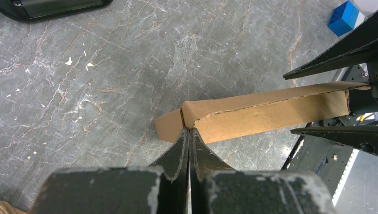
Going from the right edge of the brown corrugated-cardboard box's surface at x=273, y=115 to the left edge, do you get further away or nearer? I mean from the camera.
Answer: nearer
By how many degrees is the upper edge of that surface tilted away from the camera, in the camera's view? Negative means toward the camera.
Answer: -7
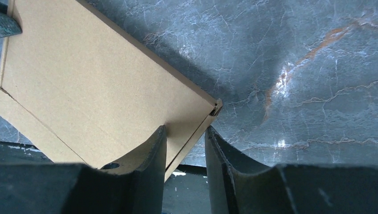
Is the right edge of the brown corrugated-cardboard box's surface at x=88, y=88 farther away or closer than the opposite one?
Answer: closer
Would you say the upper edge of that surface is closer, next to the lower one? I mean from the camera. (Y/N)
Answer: Y
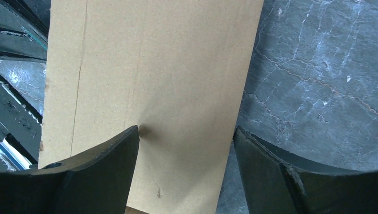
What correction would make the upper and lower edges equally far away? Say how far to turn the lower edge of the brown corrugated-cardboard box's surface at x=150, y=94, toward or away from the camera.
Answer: turn it toward the camera by 1 degree
